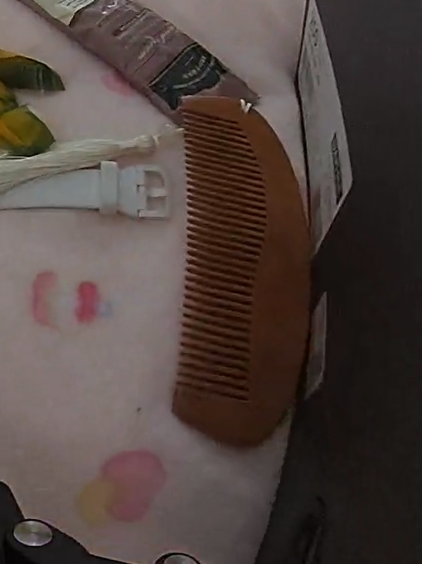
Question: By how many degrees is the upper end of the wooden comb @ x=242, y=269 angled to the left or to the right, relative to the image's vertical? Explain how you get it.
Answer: Ends: upper x=226, y=94; lower x=228, y=444
Result: 0°

